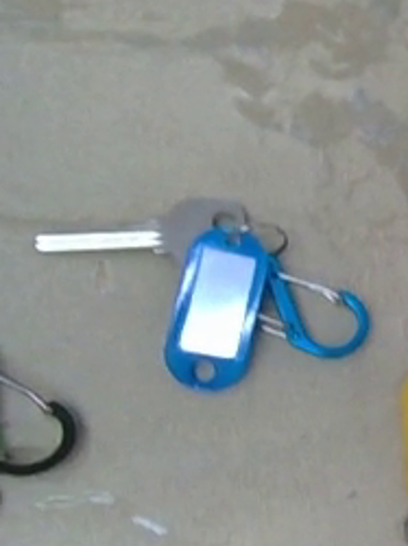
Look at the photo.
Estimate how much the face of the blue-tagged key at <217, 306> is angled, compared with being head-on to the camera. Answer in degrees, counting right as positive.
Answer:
-11
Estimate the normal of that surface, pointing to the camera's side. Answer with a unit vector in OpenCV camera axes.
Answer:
(-0.20, -0.07, -0.98)
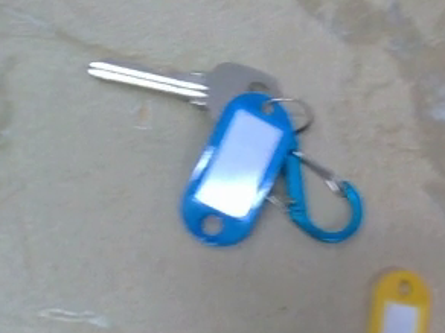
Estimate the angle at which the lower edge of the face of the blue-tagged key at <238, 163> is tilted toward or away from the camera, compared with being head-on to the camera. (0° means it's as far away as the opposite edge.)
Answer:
8° toward
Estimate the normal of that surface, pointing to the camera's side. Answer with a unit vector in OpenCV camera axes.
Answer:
(-0.07, -0.13, -0.99)
